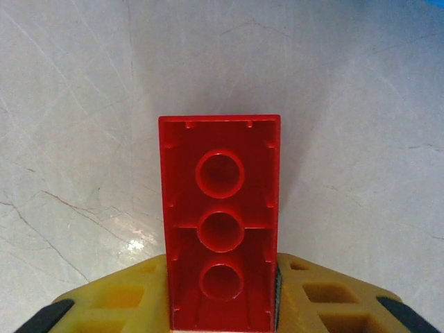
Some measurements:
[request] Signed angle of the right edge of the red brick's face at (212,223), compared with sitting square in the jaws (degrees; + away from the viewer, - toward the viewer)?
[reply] -4
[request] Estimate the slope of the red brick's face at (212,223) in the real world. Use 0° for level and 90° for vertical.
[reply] 5°
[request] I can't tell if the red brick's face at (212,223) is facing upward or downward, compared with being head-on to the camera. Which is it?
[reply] down
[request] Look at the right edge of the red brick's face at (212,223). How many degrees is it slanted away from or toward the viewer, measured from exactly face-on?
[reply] toward by 6°
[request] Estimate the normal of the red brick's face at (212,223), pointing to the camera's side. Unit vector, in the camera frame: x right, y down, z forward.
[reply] [-0.07, 0.09, -0.99]
